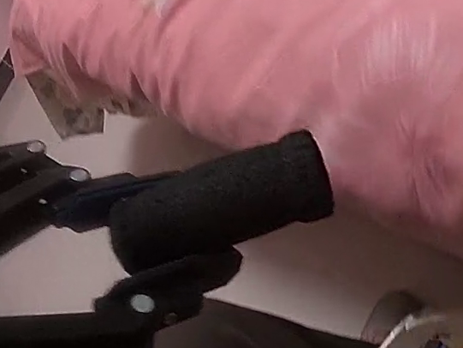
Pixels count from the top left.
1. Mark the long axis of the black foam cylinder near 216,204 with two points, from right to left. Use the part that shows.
325,166 and 111,246
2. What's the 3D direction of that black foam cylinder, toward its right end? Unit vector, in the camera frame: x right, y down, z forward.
[0.92, -0.30, -0.23]
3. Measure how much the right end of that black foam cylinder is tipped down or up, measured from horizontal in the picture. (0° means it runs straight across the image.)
21° up
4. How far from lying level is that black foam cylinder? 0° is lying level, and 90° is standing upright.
15°
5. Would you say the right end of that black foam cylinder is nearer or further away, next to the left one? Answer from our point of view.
nearer
